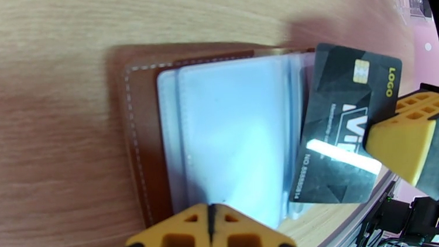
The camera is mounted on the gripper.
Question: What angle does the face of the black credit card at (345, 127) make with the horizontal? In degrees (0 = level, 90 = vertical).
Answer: 44 deg.

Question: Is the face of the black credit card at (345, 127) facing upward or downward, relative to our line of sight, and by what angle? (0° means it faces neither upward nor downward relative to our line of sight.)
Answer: Downward by 18 deg.

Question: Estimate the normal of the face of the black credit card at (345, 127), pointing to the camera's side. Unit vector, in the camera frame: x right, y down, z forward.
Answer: (-0.13, 0.27, -0.95)

